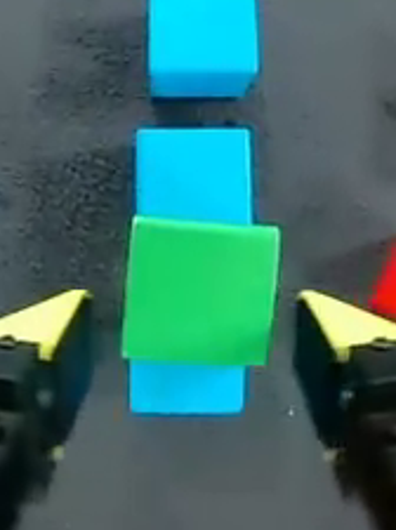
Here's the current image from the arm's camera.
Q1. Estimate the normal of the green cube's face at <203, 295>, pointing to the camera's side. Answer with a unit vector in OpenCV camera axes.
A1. (0.07, 0.10, -0.99)

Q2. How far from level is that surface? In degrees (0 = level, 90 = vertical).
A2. 1°

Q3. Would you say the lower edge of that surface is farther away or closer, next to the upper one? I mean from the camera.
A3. farther away

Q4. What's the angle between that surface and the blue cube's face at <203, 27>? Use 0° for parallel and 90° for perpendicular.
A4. 2°

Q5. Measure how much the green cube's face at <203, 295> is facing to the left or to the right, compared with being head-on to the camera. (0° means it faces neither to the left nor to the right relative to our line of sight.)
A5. to the right by 5°

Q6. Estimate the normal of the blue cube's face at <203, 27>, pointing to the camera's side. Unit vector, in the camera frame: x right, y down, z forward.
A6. (0.10, 0.08, -0.99)

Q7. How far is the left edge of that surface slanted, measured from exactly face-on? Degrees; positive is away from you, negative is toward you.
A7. -7

